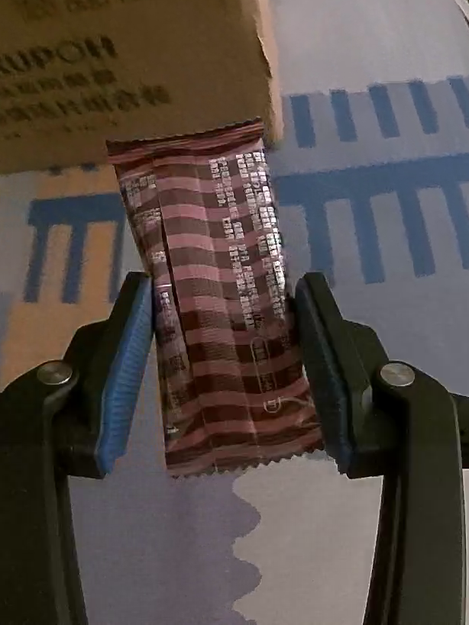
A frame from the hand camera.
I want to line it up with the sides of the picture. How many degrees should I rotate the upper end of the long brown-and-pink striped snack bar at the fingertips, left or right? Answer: turn it 10° right
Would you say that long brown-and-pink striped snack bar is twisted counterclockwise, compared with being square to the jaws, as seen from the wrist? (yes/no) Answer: yes
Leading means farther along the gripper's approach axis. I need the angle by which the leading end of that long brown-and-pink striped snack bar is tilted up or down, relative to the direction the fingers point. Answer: 53° up
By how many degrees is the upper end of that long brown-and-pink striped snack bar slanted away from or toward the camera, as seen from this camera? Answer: 6° away from the camera
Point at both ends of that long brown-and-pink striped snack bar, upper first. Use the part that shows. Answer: x=190, y=130 and x=247, y=467
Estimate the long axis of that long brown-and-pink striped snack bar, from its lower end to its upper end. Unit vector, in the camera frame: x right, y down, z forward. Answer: [-0.17, -0.98, 0.06]
